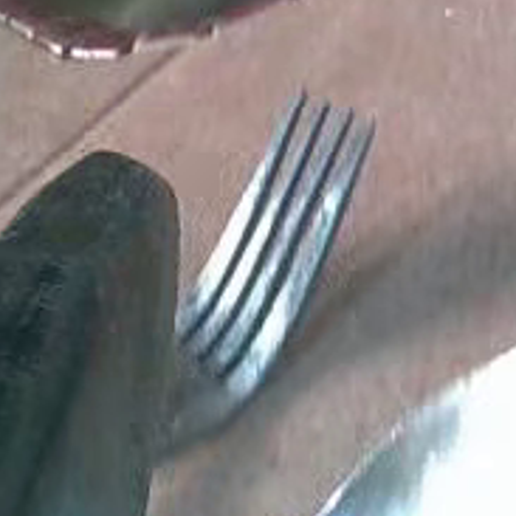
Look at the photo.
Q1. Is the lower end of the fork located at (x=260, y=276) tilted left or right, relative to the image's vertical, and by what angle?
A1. left by 24°

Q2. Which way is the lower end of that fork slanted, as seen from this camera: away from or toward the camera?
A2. toward

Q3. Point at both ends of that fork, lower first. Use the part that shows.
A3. (x=179, y=456) and (x=337, y=104)

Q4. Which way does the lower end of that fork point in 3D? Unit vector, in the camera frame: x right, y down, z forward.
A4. [-0.38, 0.84, -0.40]

